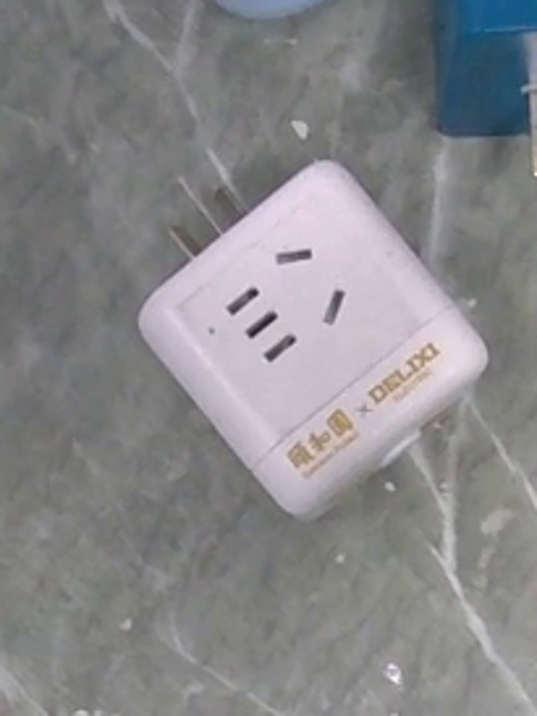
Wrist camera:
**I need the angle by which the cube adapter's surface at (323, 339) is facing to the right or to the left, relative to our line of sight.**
1° to the left

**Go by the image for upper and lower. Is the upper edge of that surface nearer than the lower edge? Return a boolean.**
False

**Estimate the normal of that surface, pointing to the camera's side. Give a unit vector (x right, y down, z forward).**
x=-0.07, y=-0.19, z=-0.98

